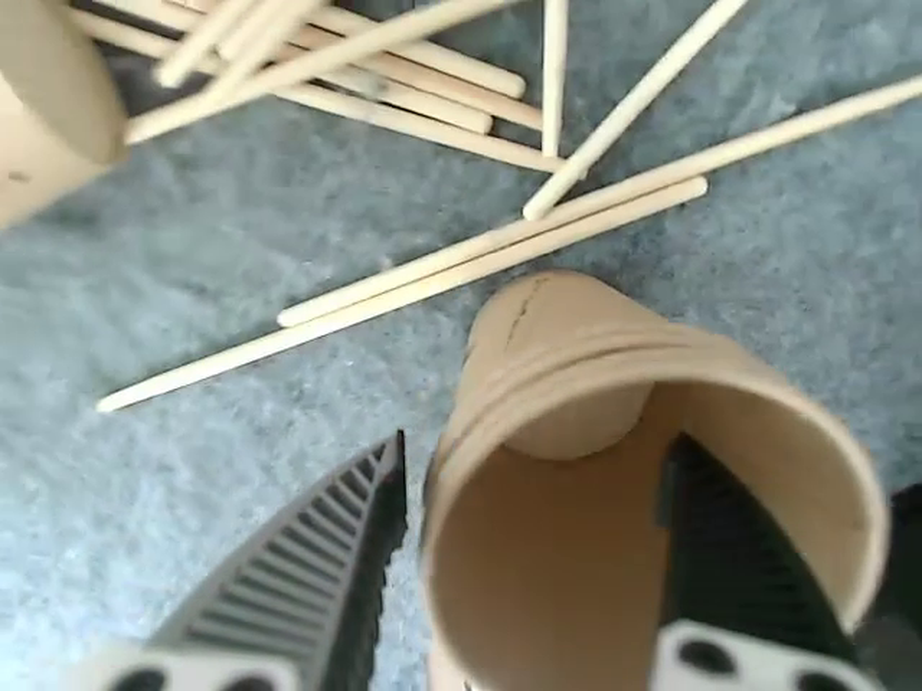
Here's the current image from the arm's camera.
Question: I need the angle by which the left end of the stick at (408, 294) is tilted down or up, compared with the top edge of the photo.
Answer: 20° down.

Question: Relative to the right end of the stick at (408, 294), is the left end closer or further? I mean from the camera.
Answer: Further.

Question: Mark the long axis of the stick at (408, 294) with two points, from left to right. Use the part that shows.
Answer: (97, 408) and (706, 184)

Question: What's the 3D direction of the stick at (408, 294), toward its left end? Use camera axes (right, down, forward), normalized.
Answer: x=-0.93, y=0.33, z=0.14

